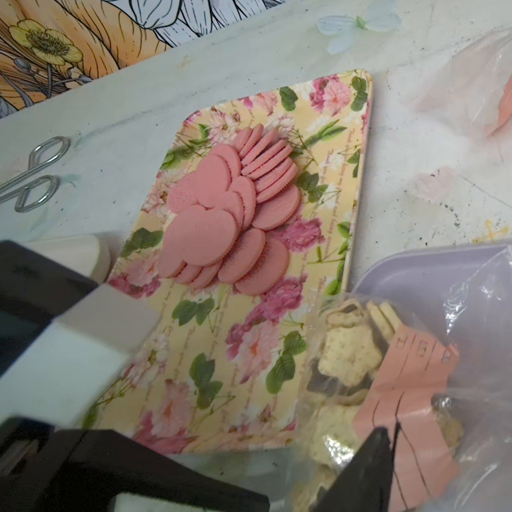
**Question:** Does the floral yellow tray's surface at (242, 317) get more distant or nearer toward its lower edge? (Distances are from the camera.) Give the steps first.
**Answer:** Normal (right, down, forward): [-0.65, -0.44, -0.63]
Result: nearer

